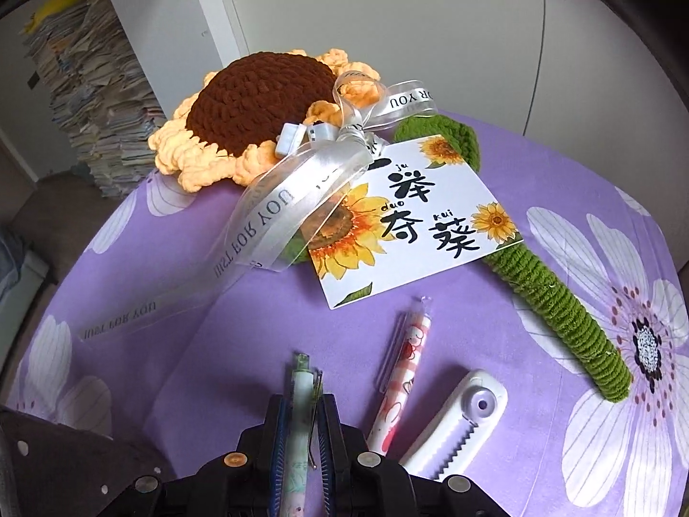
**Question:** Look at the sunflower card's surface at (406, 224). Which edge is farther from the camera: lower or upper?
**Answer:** the upper edge

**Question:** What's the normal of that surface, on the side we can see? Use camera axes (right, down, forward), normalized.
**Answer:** x=-0.09, y=-0.48, z=-0.87

